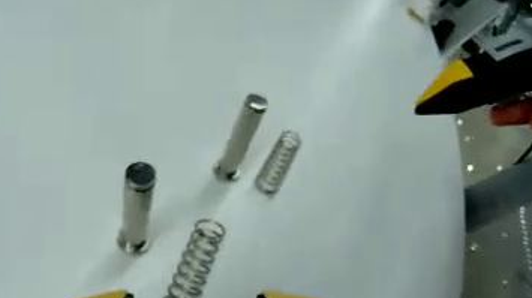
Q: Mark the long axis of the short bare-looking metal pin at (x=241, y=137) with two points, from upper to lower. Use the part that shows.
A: (x=259, y=95) and (x=222, y=180)
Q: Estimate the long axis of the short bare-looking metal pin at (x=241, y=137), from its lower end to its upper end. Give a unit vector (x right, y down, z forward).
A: x=0.35, y=-0.66, z=-0.66
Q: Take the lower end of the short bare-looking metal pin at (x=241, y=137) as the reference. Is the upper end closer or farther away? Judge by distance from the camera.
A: closer
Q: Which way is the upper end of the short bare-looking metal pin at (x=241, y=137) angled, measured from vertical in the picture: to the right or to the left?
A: right
